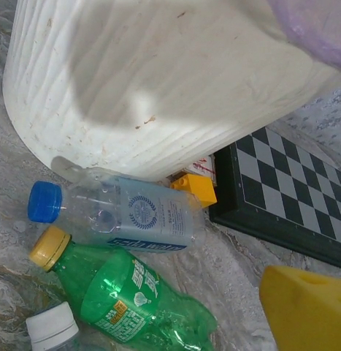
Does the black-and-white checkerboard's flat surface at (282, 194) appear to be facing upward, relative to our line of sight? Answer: Yes
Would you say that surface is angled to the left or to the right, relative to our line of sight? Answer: To the right
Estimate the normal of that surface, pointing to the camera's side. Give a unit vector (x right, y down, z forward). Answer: x=0.63, y=-0.41, z=-0.66
